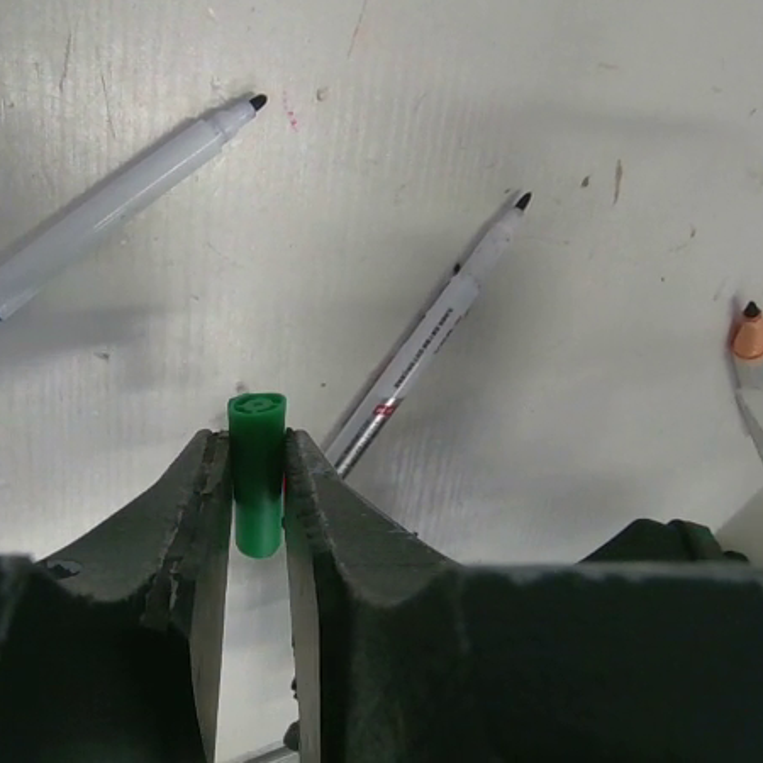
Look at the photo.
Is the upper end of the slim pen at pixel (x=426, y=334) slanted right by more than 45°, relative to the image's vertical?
no

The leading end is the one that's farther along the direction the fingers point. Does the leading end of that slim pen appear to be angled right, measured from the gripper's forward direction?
yes

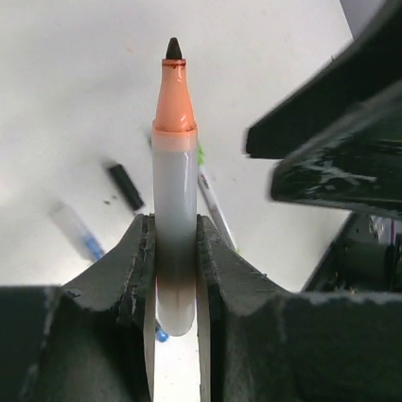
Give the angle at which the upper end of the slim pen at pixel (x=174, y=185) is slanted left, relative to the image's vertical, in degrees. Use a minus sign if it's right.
1

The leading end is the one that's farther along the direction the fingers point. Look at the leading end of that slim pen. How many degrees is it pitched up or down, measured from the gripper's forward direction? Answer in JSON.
{"direction": "up", "degrees": 56}

